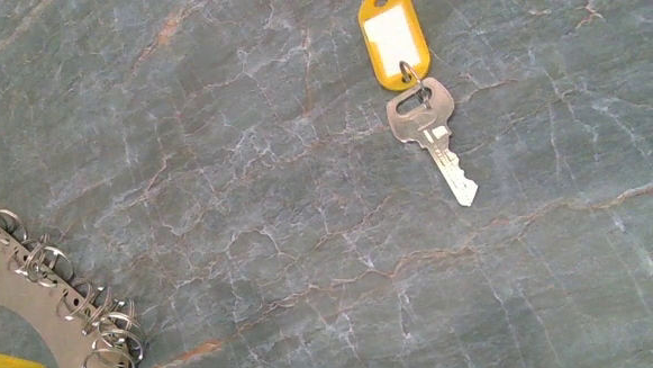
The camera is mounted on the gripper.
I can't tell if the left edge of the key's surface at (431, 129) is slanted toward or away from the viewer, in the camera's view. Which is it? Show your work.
Normal (right, down, forward): [-0.38, -0.25, -0.89]
Result: away from the viewer

